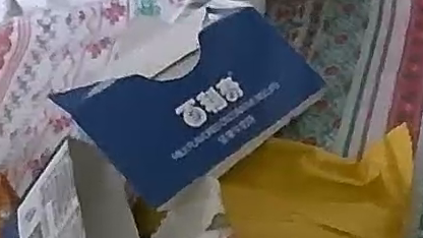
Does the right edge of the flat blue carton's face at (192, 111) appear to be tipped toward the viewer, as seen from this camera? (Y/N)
N

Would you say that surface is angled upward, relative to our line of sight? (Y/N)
Y

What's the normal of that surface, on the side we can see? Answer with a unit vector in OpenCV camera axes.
(0.19, -0.50, -0.85)

